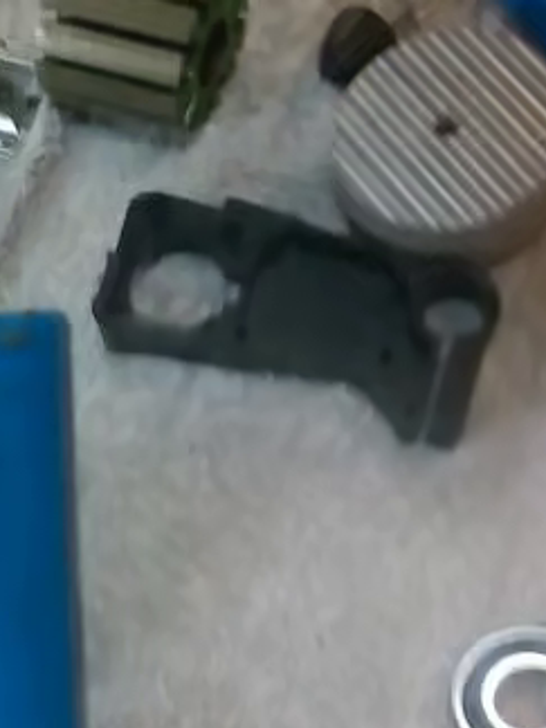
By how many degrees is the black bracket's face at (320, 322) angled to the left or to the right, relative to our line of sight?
left by 6 degrees
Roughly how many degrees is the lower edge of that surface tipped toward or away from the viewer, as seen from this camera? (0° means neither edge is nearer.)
toward by 18 degrees
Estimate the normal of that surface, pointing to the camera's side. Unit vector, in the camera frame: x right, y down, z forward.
x=-0.13, y=-0.27, z=-0.95
